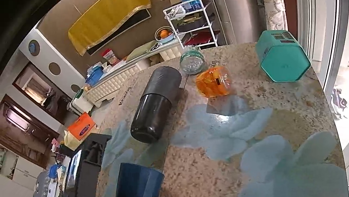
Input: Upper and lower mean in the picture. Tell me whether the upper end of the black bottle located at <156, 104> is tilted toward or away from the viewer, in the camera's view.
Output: away
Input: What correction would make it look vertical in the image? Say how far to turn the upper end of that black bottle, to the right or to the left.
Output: turn it left by 21 degrees
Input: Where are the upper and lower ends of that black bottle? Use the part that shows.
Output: <172, 67> and <143, 142>
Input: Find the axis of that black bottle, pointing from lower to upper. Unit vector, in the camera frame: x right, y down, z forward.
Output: [0.26, -0.80, 0.54]
